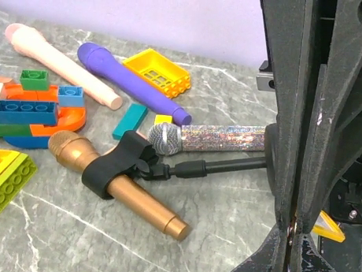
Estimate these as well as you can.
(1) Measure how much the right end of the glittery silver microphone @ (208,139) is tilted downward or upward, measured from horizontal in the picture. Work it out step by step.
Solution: Ends: right (264,140); left (147,137)
Result: 2° down
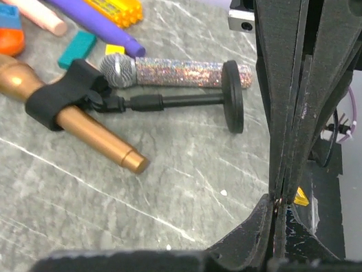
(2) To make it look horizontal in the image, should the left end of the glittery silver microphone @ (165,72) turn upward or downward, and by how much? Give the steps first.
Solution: Ends: left (100,70); right (222,75)
Result: Turn it 2° down
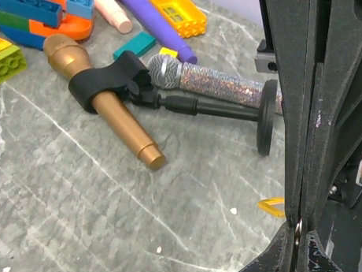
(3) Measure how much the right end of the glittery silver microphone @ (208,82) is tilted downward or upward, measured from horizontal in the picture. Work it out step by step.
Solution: Ends: right (262,97); left (148,66)
Result: 15° down
